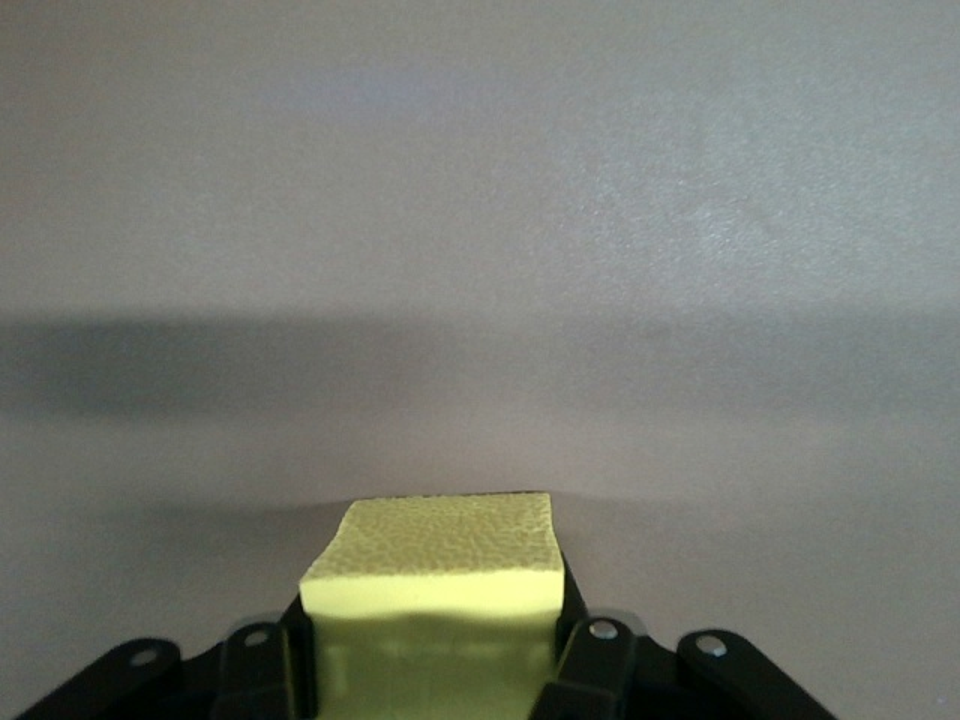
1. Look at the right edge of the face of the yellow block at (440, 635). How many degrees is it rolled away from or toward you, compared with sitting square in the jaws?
Away from me by 1°.
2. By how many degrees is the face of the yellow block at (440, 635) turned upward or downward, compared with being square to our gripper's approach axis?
Upward by 7°.
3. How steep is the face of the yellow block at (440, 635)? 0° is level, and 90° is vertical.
8°.
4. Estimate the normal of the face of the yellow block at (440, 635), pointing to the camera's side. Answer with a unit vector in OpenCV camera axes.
[0.02, -0.01, -1.00]
